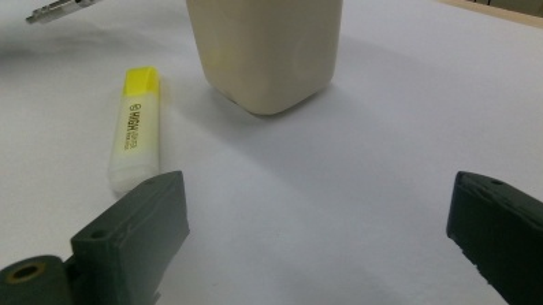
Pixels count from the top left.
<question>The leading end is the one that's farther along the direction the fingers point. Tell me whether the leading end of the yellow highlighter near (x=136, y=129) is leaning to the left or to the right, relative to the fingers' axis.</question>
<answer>Left.</answer>
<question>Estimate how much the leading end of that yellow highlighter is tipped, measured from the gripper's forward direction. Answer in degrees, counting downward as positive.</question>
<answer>-29</answer>
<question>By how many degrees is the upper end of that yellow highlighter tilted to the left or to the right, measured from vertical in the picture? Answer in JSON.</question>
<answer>{"direction": "right", "degrees": 7}</answer>
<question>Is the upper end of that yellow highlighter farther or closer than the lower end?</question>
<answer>Farther.</answer>
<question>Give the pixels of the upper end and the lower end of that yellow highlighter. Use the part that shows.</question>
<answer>(x=145, y=65) and (x=129, y=193)</answer>
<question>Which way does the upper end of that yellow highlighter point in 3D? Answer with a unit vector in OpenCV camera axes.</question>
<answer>x=-0.22, y=-0.68, z=0.70</answer>
